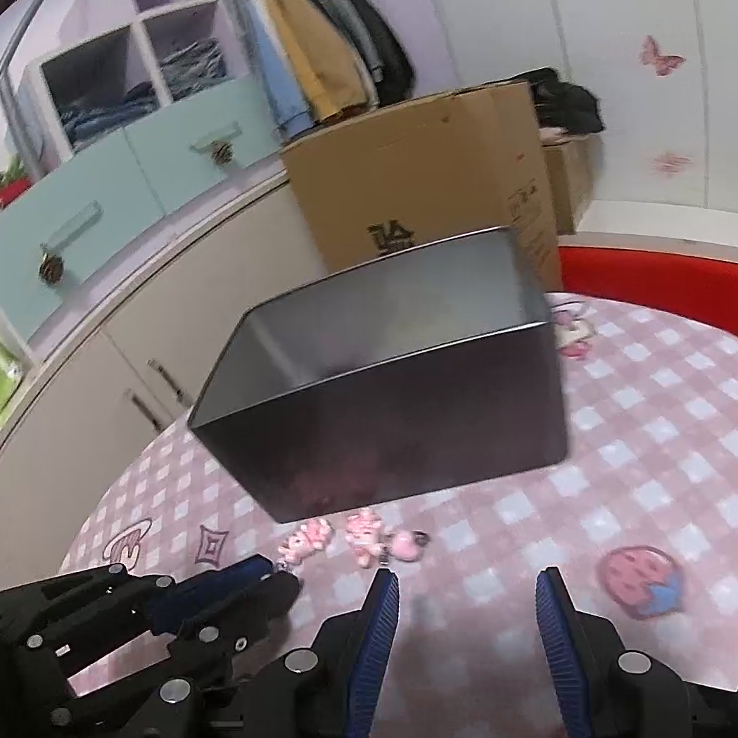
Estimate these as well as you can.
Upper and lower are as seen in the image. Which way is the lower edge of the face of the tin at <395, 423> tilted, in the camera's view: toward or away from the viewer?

away

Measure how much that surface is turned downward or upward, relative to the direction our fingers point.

35 degrees down

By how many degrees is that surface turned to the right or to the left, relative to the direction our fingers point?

7 degrees right

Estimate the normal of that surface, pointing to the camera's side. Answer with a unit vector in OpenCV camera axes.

[-0.07, 0.59, -0.80]

